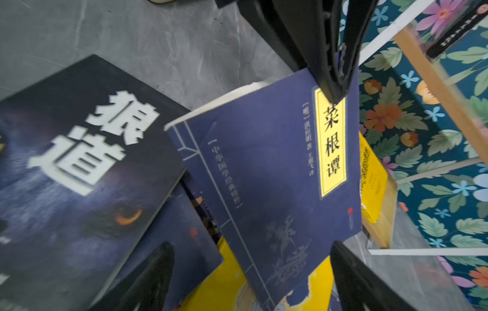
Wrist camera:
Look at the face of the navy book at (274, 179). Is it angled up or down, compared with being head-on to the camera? down
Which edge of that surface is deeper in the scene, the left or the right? the right edge
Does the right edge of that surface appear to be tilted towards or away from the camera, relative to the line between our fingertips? away from the camera
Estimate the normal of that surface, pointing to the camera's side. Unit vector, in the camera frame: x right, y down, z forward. x=0.46, y=0.31, z=-0.83
